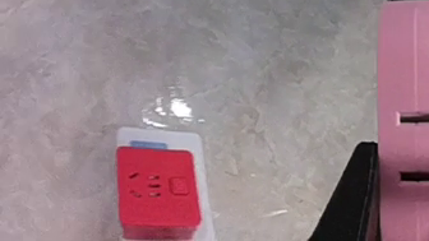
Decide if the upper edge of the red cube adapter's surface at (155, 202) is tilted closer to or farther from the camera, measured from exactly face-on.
Farther.
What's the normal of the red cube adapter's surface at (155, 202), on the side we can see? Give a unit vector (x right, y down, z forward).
(0.19, -0.45, -0.87)
